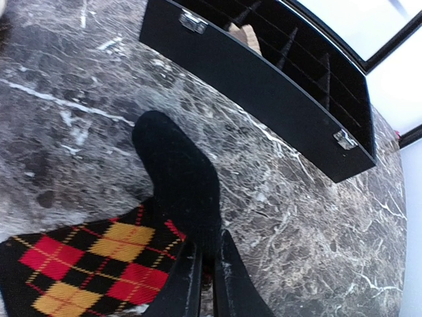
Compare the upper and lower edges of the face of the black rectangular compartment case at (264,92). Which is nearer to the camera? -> the upper edge
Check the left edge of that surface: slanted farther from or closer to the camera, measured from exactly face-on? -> farther from the camera
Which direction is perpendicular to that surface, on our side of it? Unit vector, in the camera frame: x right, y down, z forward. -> x=-0.42, y=0.74, z=-0.52
